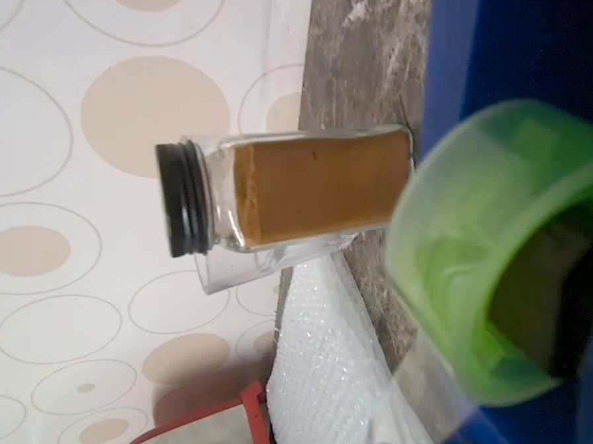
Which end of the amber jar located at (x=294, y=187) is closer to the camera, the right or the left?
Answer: Left.
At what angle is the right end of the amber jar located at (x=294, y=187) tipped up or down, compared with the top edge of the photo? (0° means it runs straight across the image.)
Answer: Up by 9 degrees.
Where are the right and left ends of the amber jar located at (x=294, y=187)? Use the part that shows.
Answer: (x=415, y=167) and (x=163, y=209)
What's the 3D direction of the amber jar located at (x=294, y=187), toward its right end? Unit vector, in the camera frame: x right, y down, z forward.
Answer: (0.95, -0.18, 0.24)
